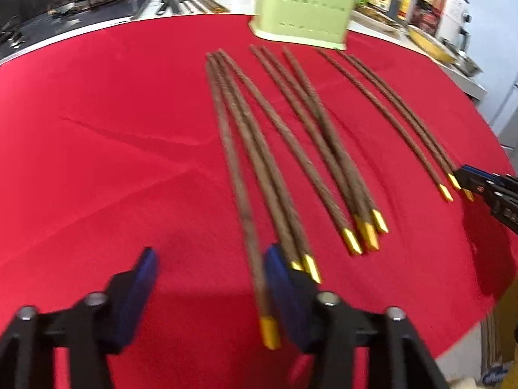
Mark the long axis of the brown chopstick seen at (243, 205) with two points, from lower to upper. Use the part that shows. (271, 349) and (206, 61)
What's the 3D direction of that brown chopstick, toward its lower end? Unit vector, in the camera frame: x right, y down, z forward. (0.23, 0.85, -0.48)
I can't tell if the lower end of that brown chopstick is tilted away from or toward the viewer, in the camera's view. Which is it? toward the viewer
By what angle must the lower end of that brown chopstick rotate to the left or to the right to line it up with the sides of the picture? turn it to the left by 13 deg
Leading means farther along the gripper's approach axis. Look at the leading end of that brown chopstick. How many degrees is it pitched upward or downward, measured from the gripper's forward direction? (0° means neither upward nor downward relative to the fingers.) upward by 43 deg
